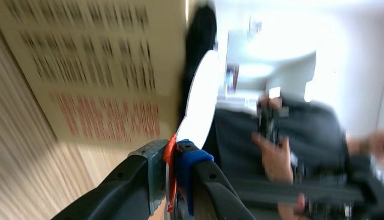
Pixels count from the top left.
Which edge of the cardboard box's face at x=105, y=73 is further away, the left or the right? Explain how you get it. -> Normal (right, down, forward): (-0.14, 0.61, -0.78)
Result: The left edge.
